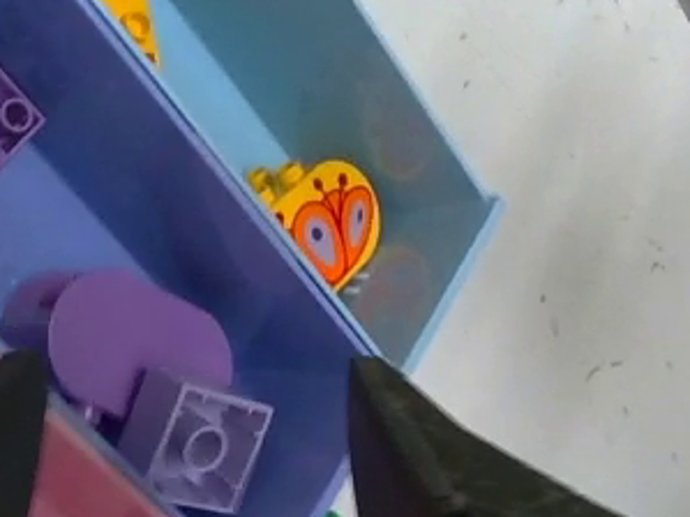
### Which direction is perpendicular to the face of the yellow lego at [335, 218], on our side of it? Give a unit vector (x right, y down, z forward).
(0.71, -0.06, -0.71)

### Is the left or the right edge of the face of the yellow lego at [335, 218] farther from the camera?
the right edge

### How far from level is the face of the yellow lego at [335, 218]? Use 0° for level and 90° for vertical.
1 degree

